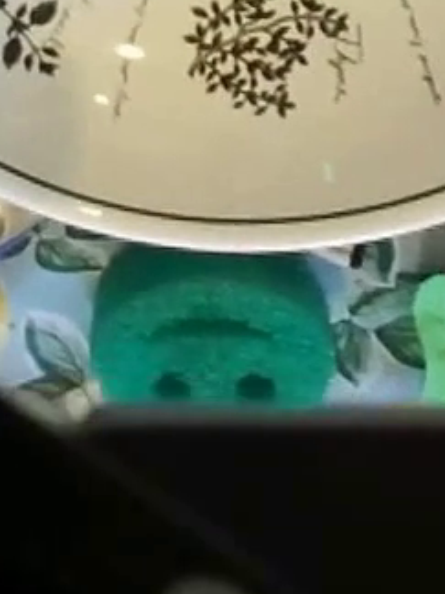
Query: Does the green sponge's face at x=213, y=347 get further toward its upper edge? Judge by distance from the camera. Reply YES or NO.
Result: NO
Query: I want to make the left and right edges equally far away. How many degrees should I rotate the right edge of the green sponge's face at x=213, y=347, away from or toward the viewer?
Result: Turn it toward the viewer by 1 deg
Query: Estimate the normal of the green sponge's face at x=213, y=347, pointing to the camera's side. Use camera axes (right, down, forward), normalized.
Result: (0.03, 0.68, -0.73)
